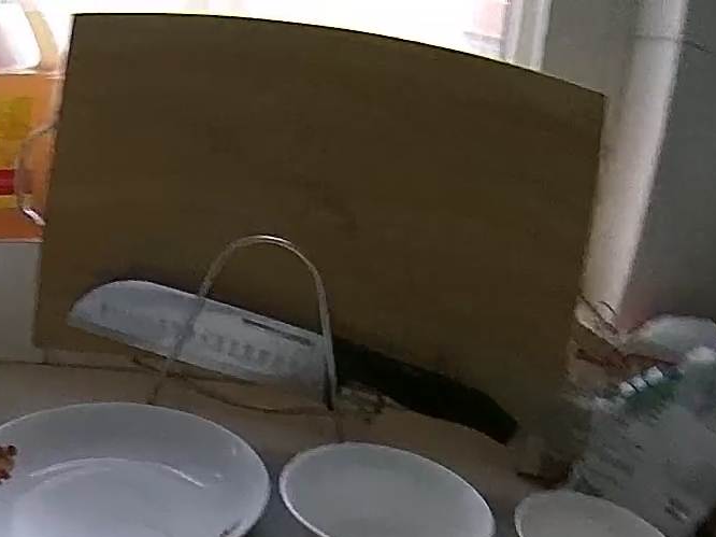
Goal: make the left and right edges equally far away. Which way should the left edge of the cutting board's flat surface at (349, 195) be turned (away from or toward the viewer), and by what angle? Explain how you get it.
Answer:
Normal (right, down, forward): [0.03, -0.07, -1.00]
Result: turn it 1° away from the viewer
